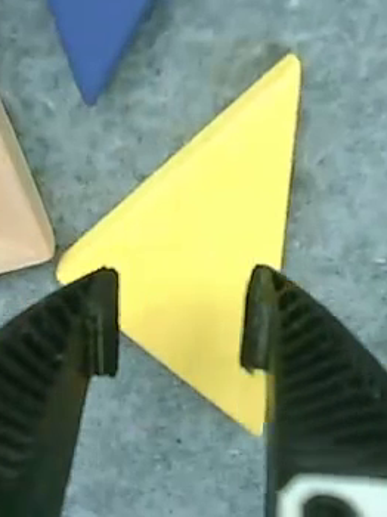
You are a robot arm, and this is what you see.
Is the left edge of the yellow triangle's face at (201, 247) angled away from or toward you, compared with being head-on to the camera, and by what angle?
5 deg toward

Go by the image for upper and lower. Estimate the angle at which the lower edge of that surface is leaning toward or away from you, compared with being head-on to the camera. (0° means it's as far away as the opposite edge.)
33 deg away

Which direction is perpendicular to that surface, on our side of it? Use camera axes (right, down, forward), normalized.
x=0.05, y=0.56, z=-0.82

